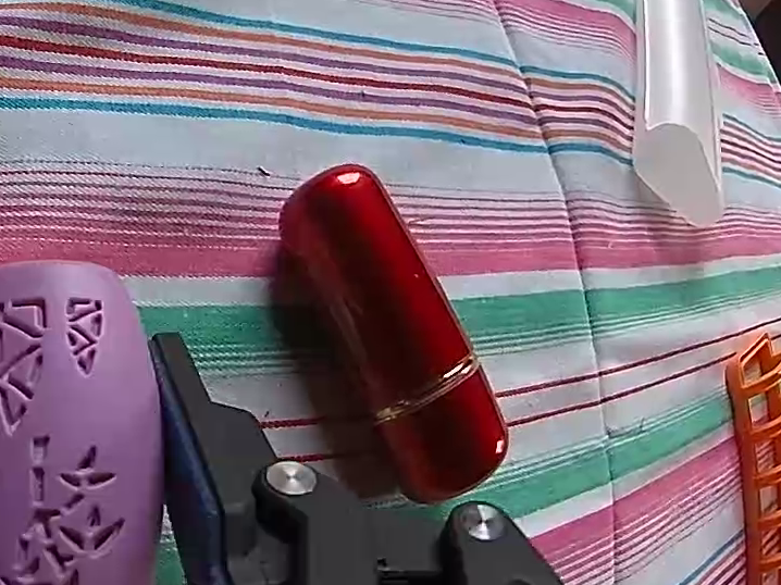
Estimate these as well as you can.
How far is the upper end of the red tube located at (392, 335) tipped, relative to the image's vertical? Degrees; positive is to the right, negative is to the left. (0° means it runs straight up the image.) -25
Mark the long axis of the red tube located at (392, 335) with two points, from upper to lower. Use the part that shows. (312, 177) and (460, 497)
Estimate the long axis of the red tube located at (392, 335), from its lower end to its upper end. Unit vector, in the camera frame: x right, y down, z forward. (-0.47, -0.88, 0.04)
